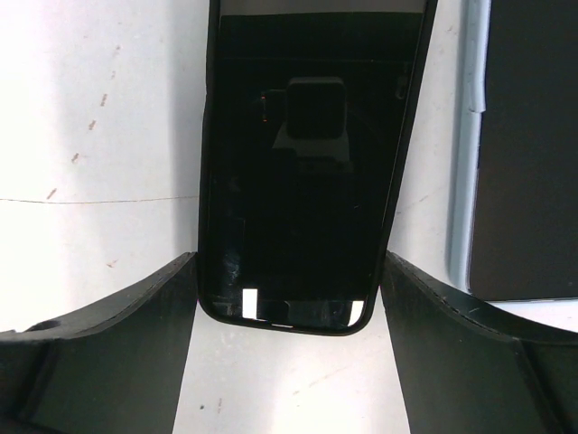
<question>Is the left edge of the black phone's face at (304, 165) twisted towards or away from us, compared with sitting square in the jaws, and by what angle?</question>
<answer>0 deg</answer>
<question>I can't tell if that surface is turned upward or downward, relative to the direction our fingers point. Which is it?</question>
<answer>upward</answer>
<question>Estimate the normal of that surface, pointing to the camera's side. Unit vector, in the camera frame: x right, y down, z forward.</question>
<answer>(-0.01, 0.27, -0.96)</answer>
